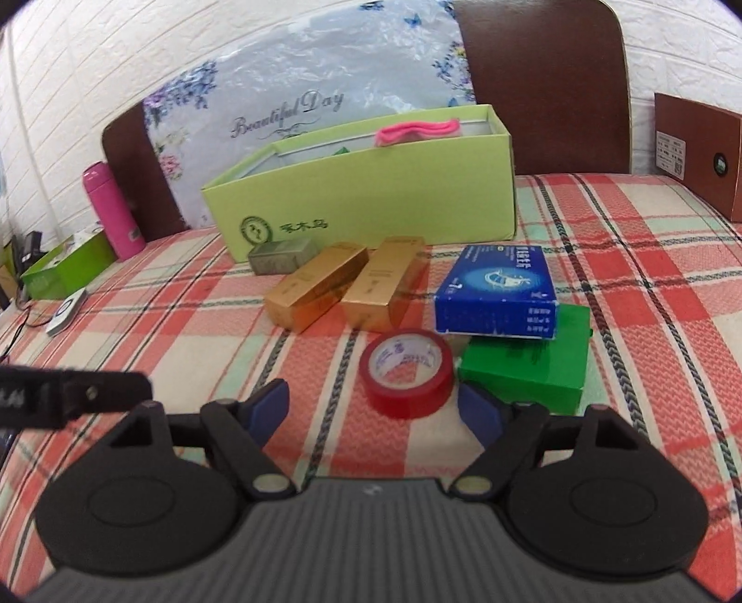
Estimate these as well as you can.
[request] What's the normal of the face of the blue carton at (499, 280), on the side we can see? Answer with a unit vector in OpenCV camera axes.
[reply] [-0.17, -0.87, -0.45]
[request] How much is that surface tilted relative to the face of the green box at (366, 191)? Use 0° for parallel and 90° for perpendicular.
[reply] 78 degrees
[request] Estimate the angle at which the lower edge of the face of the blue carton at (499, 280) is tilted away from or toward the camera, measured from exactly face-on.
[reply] 64 degrees toward the camera
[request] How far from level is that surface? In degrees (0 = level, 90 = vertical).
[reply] 10 degrees
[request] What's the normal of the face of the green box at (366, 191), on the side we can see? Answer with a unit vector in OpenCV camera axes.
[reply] [-0.22, 0.65, -0.72]
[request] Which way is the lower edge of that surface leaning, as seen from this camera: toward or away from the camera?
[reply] Away from the camera
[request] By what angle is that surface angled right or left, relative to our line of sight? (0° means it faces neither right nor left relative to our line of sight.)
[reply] 15 degrees left
